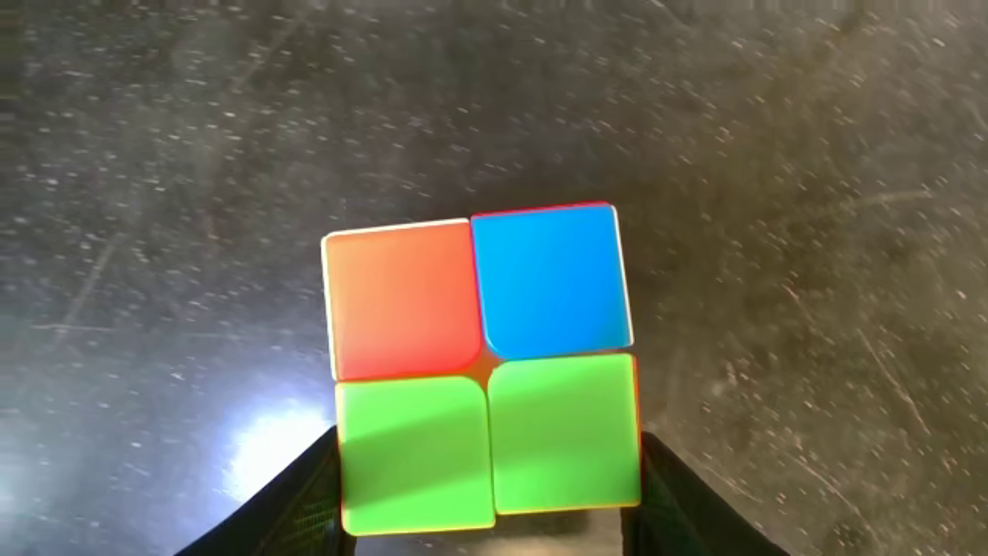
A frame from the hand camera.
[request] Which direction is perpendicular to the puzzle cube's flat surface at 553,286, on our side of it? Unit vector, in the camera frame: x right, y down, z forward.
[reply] x=0.01, y=-0.14, z=-0.99
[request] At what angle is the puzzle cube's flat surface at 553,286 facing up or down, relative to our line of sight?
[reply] 7 degrees up
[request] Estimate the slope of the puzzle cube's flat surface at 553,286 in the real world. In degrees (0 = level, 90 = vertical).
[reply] 5 degrees
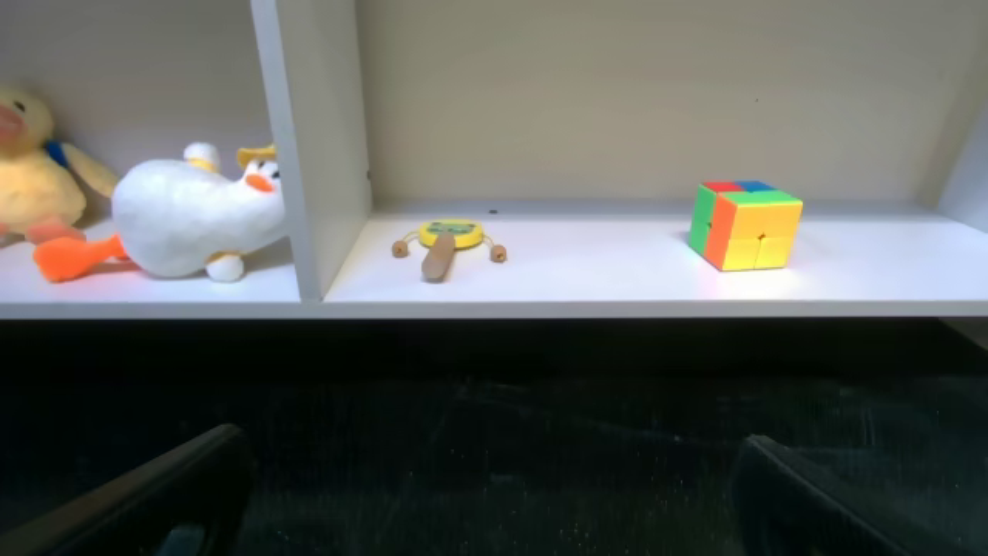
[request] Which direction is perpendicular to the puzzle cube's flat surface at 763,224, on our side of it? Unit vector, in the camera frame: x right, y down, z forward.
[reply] x=0.10, y=0.50, z=-0.86
